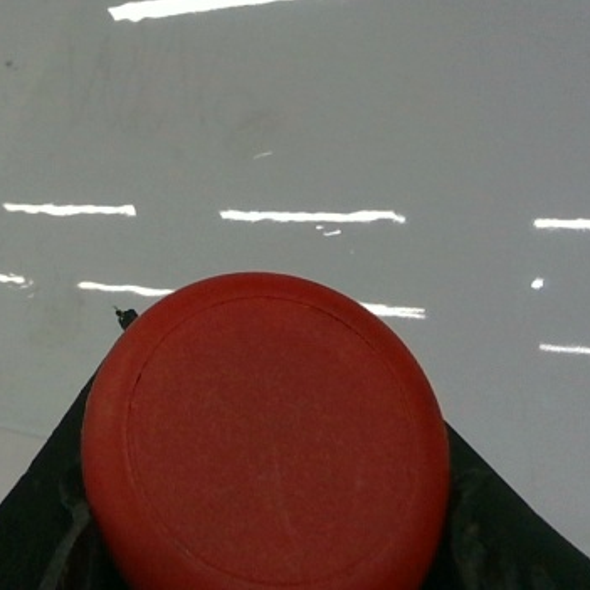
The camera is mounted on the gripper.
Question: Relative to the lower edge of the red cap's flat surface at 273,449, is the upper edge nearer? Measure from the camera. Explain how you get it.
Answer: Normal (right, down, forward): (0.13, -0.44, -0.89)
Result: No.

